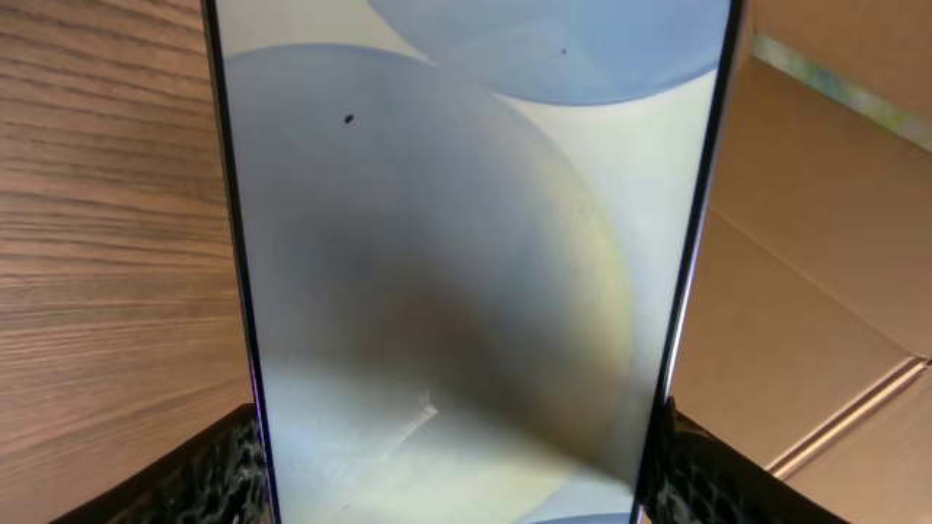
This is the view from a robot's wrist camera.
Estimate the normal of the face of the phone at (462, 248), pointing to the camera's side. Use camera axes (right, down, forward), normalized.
x=-0.01, y=0.32, z=-0.95

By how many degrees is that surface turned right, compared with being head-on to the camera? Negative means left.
-1

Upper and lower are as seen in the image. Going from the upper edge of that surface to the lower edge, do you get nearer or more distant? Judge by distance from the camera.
more distant

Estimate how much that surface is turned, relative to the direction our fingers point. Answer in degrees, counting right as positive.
0

